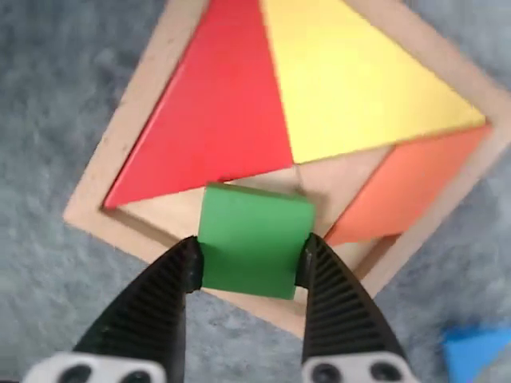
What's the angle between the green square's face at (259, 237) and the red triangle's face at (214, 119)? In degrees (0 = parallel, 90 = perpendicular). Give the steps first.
Normal (right, down, forward): (0.10, 0.17, -0.98)
Other normal: (0.09, 0.33, -0.94)
Result: 10°.
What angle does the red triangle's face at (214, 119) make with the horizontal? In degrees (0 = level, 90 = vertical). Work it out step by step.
Normal (right, down, forward): (0.09, 0.33, -0.94)
Up: (0.08, 0.35, -0.93)
Result: 1°.
